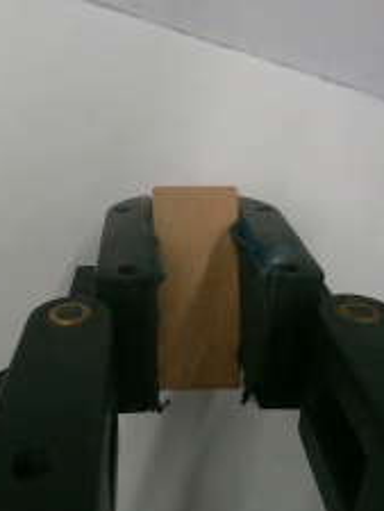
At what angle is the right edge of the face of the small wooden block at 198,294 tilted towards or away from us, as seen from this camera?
2° away

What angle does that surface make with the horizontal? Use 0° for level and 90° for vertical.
4°

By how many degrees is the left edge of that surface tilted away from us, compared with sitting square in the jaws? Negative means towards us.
2

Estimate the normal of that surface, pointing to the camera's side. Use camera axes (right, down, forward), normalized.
x=0.02, y=-0.05, z=-1.00

